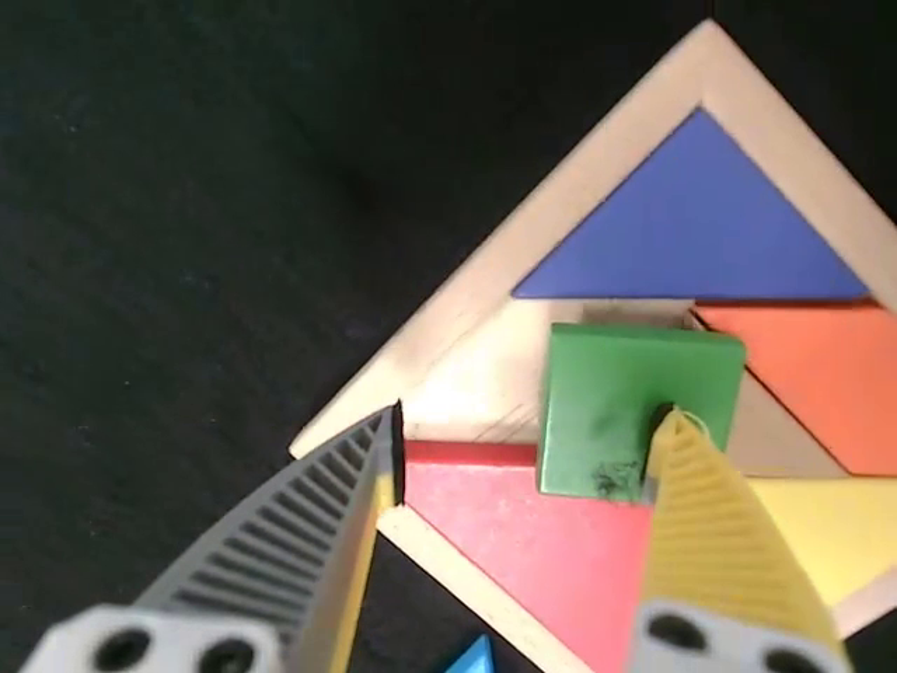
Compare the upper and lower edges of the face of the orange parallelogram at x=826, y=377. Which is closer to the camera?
the upper edge
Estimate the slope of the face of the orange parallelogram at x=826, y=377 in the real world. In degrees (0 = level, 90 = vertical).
3 degrees
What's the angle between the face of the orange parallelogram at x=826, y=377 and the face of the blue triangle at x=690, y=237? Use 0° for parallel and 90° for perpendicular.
0 degrees
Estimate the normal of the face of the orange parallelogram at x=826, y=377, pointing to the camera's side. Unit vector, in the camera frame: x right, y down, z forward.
[-0.09, 0.36, -0.93]
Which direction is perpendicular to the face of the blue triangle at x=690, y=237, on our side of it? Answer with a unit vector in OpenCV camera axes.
[-0.10, 0.37, -0.93]
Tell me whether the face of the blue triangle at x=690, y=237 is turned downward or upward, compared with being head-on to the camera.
downward
